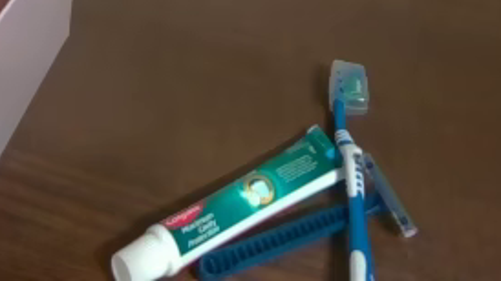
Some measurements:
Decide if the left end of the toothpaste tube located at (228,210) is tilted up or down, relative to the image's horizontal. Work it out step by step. Ends: left (112,272); right (337,151)
Result: Down
